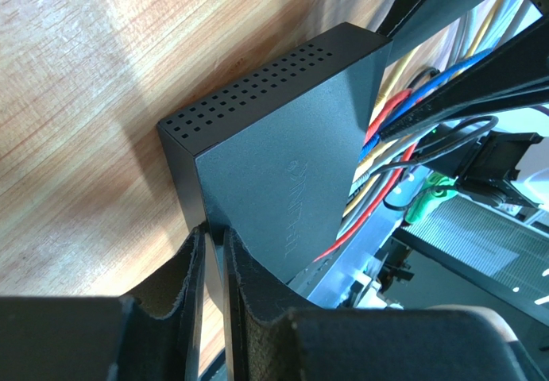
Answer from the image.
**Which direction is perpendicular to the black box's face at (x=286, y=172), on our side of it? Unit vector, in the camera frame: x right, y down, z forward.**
x=0.69, y=0.54, z=-0.48

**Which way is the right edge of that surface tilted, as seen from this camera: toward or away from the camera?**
away from the camera

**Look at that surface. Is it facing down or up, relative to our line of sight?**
down

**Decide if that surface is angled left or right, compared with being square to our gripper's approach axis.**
right

